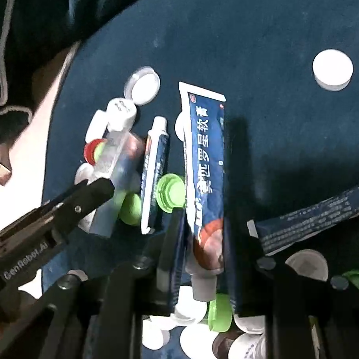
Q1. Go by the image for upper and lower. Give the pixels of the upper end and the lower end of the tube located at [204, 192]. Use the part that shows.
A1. [204, 81] and [205, 301]

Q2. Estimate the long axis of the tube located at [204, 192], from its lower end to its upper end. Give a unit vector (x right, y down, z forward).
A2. [0.02, -0.98, 0.19]

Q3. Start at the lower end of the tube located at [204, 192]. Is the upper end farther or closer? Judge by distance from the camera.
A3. Farther

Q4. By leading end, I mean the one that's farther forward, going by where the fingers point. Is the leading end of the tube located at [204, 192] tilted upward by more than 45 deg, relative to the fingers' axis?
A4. Yes

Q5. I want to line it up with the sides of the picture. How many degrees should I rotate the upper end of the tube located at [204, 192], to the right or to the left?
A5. 0 deg

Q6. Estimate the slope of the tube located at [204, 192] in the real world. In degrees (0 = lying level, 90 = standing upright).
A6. 0 deg

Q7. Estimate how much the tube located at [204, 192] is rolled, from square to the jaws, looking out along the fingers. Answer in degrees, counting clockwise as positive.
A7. 0

